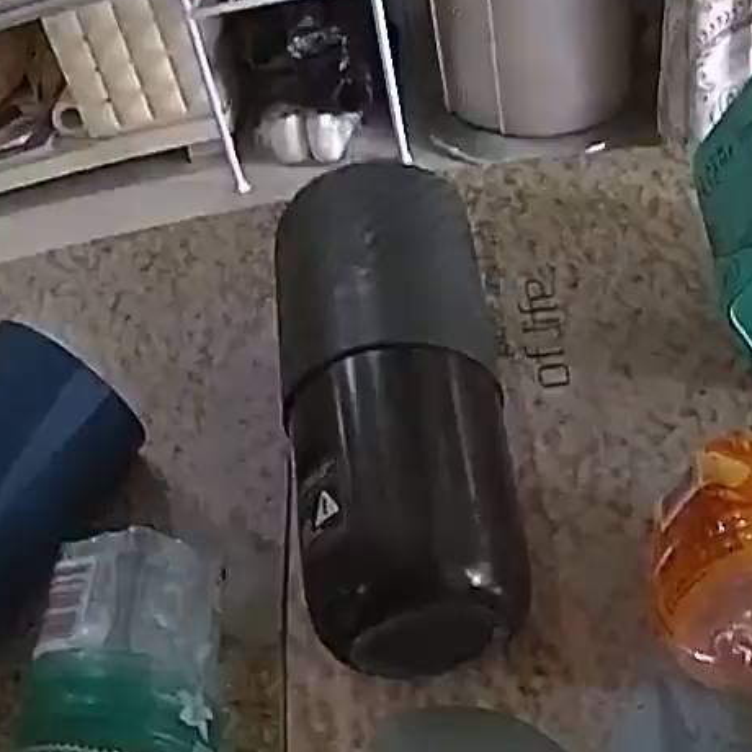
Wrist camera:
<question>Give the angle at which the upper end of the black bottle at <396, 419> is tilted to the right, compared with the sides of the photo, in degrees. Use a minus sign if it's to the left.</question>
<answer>-5</answer>
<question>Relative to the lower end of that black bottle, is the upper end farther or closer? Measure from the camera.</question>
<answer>Farther.</answer>
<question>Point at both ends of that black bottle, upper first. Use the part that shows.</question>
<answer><379, 163> and <421, 676></answer>
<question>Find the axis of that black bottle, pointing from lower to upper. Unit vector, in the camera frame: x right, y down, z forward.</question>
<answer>x=-0.06, y=-0.81, z=0.58</answer>
